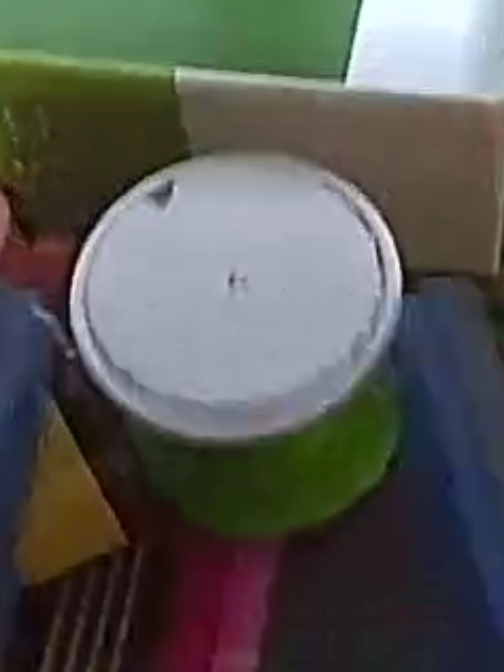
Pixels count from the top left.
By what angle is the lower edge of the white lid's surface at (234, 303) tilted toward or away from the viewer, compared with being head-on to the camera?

30° toward

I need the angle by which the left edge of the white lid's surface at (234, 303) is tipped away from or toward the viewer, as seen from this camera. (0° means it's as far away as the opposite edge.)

8° away

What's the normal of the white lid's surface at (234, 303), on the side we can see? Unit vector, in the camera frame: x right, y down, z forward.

[-0.11, -0.48, -0.87]

